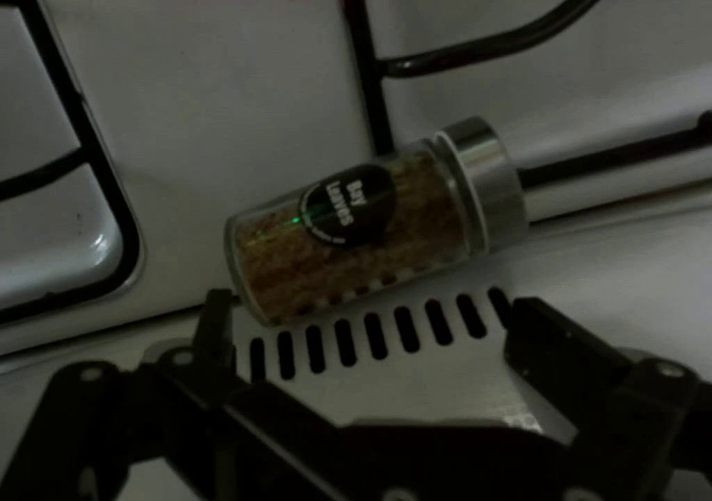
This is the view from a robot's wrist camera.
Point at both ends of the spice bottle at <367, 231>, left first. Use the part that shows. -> <232, 277> and <517, 178>
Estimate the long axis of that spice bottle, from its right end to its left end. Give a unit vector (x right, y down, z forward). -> x=-0.94, y=0.33, z=0.00
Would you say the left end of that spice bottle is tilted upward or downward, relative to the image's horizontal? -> down
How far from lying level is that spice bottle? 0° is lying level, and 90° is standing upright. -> 1 degree
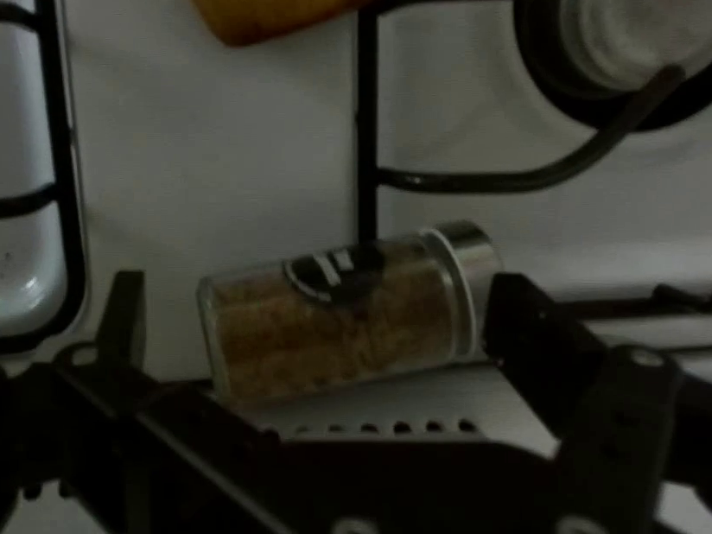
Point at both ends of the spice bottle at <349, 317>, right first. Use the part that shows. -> <507, 280> and <205, 351>
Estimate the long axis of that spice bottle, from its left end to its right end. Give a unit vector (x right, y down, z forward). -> x=0.95, y=-0.24, z=0.21
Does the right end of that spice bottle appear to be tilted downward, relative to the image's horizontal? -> no
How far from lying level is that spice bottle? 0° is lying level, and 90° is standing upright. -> 1 degree
